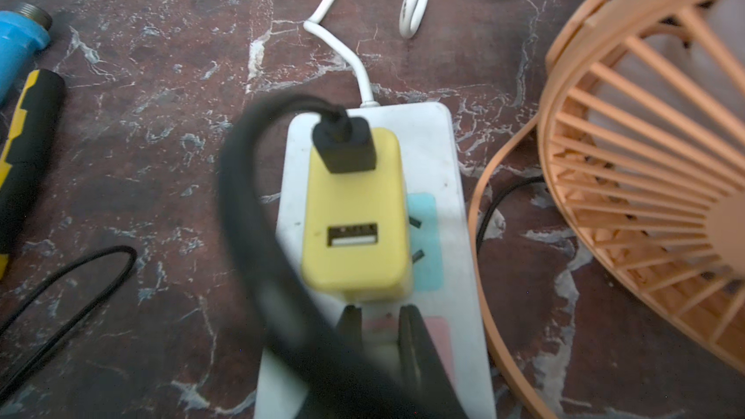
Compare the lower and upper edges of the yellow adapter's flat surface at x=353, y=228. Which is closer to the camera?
lower
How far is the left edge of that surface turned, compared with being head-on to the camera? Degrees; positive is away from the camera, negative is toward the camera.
11
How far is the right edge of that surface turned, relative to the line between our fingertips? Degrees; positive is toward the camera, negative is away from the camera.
5
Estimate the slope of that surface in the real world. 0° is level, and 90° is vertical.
2°
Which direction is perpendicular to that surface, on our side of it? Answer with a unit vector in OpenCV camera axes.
[-0.12, -0.26, -0.96]
